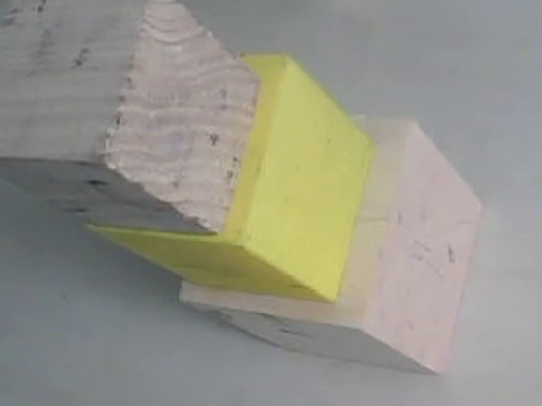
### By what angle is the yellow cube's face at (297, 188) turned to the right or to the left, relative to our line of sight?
56° to the right

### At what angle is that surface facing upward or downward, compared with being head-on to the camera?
5° downward

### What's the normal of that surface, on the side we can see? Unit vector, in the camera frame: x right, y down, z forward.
(0.81, 0.06, -0.59)

